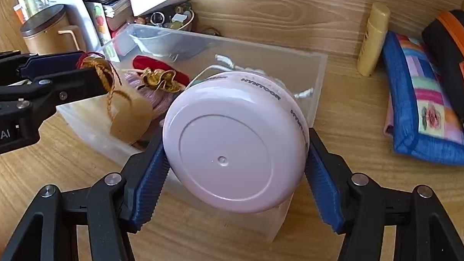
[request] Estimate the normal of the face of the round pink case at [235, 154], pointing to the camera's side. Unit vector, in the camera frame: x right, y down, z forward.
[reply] x=-0.36, y=0.37, z=-0.86
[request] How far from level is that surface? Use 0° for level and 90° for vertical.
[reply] 61 degrees
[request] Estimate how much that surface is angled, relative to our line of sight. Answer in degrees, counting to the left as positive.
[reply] 23
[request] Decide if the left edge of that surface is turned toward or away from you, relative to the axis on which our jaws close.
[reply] away
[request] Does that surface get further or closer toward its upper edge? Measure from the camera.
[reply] closer
